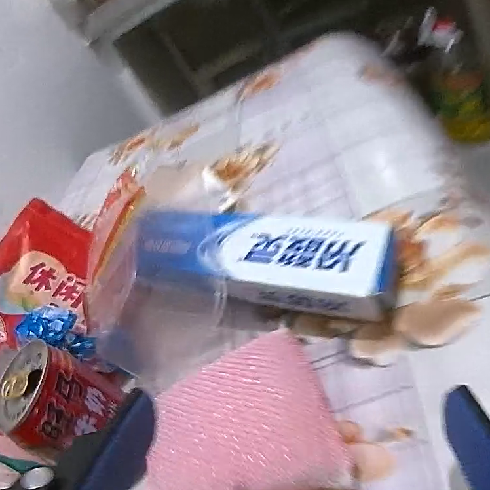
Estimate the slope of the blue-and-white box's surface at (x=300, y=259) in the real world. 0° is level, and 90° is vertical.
12 degrees
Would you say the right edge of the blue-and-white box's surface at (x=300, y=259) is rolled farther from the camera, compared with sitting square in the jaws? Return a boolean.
false
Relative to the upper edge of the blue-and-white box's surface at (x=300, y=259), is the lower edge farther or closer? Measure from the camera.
closer
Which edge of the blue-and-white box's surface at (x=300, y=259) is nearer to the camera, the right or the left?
the right edge
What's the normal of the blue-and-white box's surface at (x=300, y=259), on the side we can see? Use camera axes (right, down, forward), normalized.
[-0.46, -0.53, -0.71]
